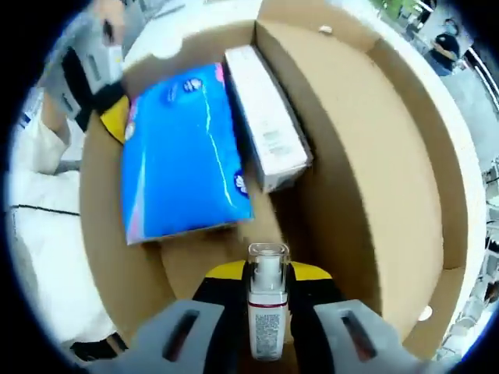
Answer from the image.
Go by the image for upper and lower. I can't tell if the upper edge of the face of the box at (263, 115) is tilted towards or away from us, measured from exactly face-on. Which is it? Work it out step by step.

Normal (right, down, forward): [-0.11, -0.16, -0.98]
Result: Away

